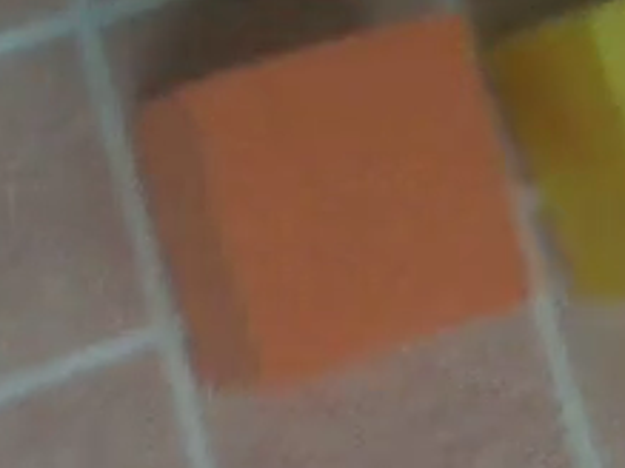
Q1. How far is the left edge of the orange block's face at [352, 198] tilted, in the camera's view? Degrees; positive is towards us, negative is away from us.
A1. 16

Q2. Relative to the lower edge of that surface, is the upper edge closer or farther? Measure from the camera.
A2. farther

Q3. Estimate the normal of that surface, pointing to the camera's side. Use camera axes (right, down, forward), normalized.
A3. x=0.25, y=-0.19, z=-0.95

